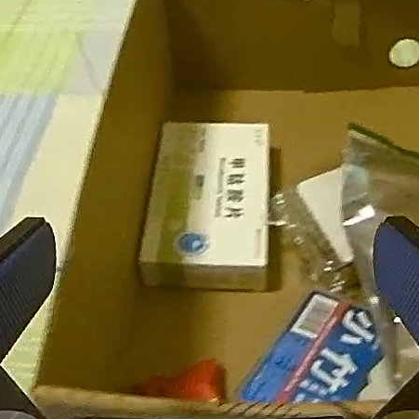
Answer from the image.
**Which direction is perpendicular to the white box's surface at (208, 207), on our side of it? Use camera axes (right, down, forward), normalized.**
(-0.05, -0.67, -0.74)

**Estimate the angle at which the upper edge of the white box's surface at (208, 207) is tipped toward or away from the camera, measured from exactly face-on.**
Away by 42°

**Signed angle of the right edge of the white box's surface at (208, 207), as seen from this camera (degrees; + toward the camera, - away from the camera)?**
4

